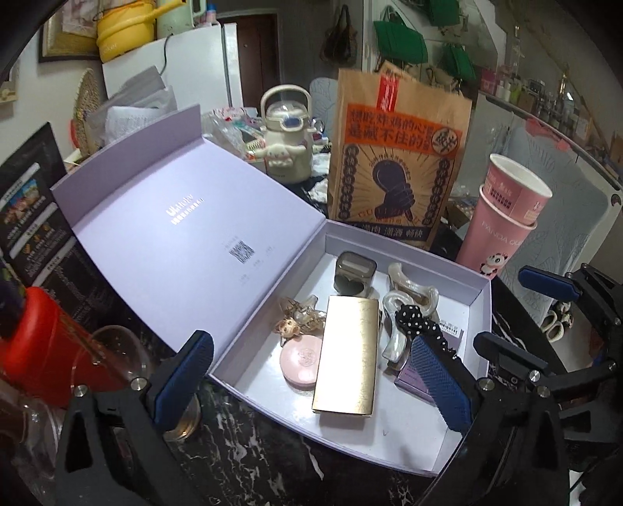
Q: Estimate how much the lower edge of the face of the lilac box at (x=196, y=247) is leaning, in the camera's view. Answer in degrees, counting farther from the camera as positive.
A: -31
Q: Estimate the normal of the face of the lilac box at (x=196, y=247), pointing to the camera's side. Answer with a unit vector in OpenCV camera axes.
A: (0.36, -0.50, -0.79)
